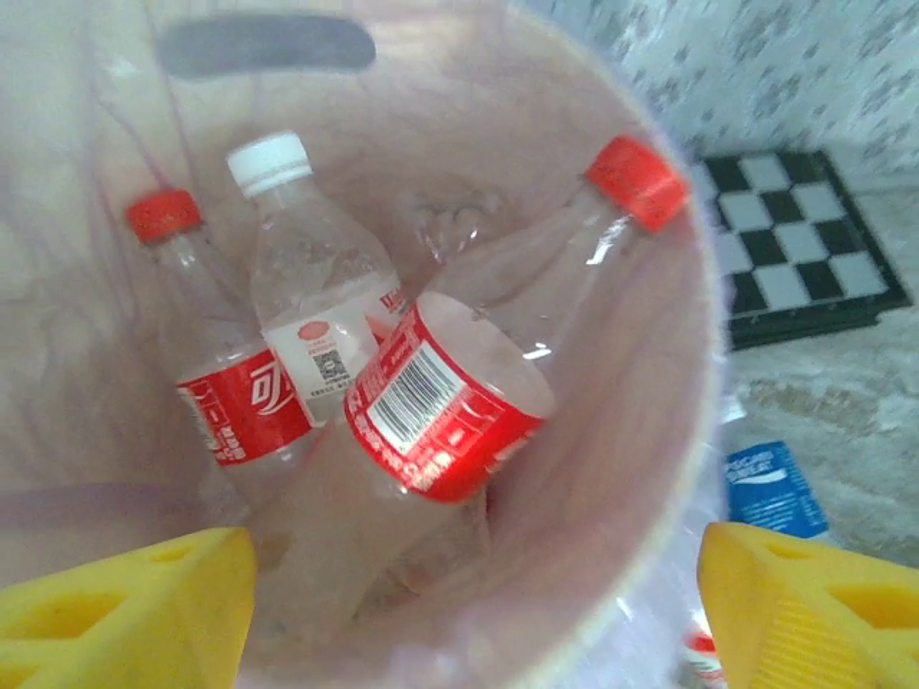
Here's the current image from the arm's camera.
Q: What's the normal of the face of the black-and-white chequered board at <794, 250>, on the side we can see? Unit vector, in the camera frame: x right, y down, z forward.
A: (0.10, -0.39, -0.92)
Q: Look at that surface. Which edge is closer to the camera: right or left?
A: Left
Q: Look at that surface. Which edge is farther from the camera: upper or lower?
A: Upper
